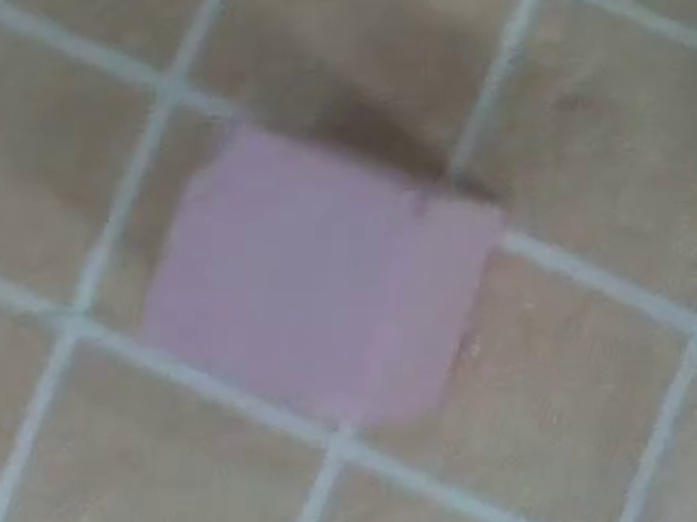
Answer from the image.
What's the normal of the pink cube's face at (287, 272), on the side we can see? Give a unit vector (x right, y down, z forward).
x=-0.39, y=-0.05, z=-0.92
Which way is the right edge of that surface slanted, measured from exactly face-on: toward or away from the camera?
Toward
